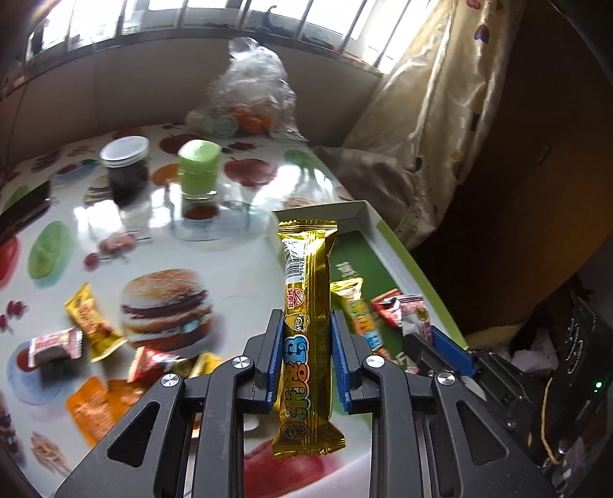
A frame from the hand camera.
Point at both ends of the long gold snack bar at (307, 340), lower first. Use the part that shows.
(306, 458) and (307, 220)

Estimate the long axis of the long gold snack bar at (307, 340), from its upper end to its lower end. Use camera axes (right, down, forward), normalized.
(0.00, 0.88, -0.47)

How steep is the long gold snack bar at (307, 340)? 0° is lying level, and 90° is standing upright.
12 degrees.

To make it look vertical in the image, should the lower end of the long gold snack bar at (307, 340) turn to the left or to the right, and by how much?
0 degrees.

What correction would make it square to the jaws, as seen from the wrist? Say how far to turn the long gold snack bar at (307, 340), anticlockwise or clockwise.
Turn it anticlockwise by 1 degree.

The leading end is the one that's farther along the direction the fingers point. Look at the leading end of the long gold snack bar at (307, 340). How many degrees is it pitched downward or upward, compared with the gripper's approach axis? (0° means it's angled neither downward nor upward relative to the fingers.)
Up by 49 degrees.

